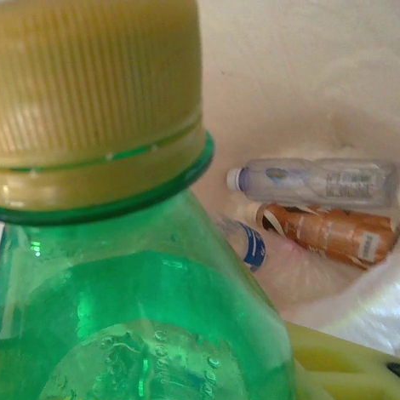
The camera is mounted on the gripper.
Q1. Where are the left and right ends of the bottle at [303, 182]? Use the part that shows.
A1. [227, 178] and [397, 187]

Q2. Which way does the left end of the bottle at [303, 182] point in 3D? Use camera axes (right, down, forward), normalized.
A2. (-0.81, -0.10, 0.59)

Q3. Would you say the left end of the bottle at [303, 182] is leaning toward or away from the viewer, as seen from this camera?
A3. away

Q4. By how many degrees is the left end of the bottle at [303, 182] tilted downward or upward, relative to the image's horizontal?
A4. up by 3 deg

